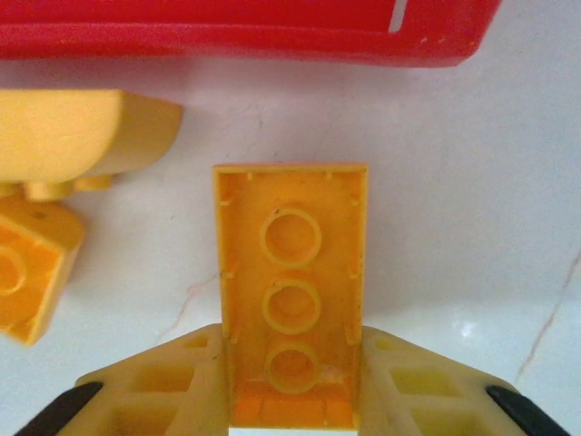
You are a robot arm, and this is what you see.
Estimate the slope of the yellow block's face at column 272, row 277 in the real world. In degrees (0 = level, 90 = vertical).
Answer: 4°
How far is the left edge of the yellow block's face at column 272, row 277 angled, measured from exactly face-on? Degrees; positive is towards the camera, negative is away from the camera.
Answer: -5
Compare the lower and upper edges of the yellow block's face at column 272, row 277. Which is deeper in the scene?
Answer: the lower edge
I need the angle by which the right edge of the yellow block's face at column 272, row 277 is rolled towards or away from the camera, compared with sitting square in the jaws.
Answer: 1° towards the camera
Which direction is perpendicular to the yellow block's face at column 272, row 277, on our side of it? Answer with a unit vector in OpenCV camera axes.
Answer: x=-0.03, y=0.18, z=-0.98
